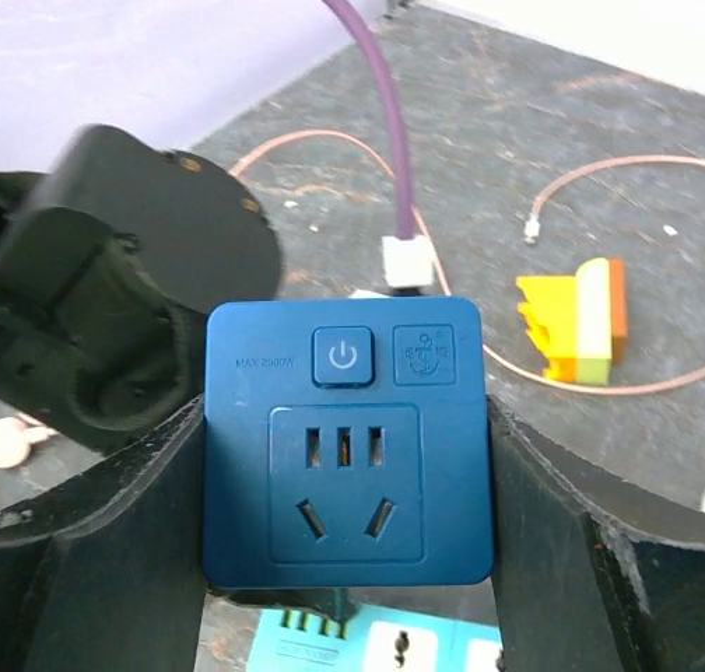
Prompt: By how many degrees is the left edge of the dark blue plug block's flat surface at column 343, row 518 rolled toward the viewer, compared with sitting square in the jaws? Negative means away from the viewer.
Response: -1

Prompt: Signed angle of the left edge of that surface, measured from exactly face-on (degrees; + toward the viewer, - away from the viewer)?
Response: -2

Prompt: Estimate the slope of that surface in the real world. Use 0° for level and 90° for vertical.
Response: 31 deg.

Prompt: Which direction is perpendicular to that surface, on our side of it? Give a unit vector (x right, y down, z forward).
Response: x=-0.03, y=-0.15, z=-0.99

